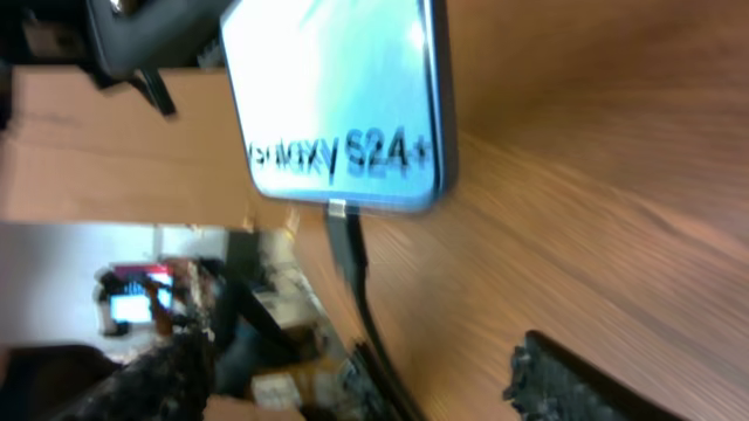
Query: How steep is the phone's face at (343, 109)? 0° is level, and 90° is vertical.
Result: 25 degrees.
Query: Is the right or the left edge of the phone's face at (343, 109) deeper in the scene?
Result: The left edge.
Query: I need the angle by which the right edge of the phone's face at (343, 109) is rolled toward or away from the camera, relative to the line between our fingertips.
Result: 40 degrees toward the camera.
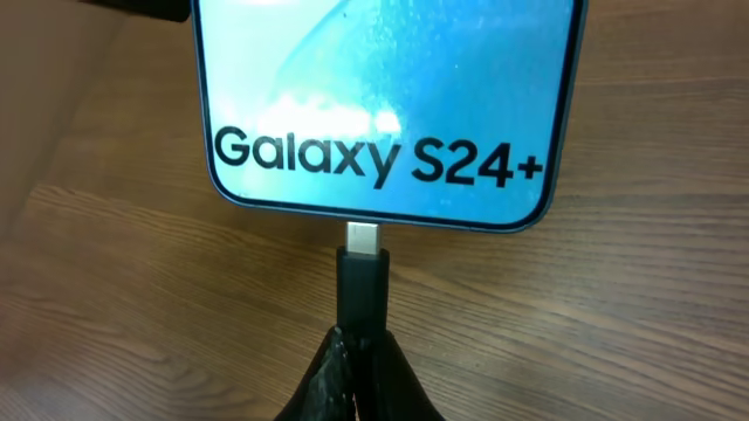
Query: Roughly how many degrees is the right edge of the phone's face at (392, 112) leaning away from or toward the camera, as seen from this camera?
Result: 7 degrees toward the camera.
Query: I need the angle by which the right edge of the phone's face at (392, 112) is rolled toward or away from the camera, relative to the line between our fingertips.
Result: 10 degrees toward the camera.
